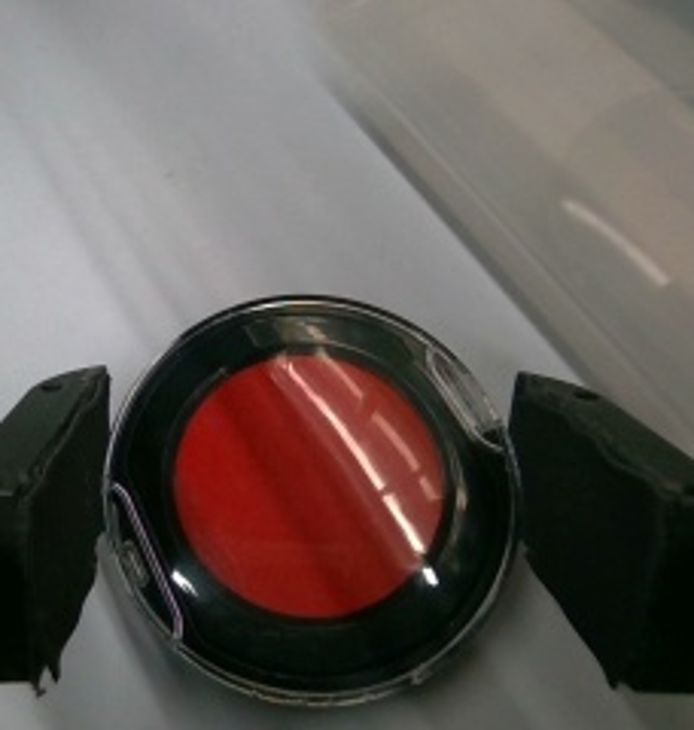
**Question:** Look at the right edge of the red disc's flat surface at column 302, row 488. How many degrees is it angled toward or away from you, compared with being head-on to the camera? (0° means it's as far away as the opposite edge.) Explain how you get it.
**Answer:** Normal (right, down, forward): x=0.12, y=-0.36, z=-0.93
Result: Away by 3 degrees.

